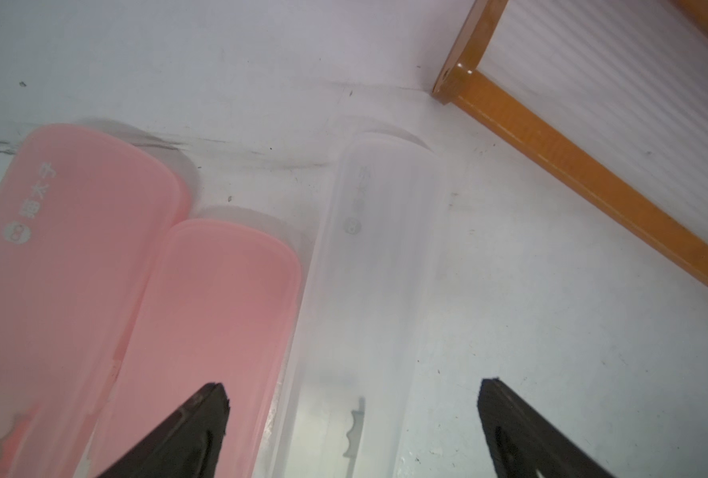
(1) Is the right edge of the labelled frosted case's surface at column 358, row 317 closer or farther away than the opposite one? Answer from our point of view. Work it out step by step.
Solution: Normal (right, down, forward): [0.23, -0.03, -0.97]
Result: Farther away
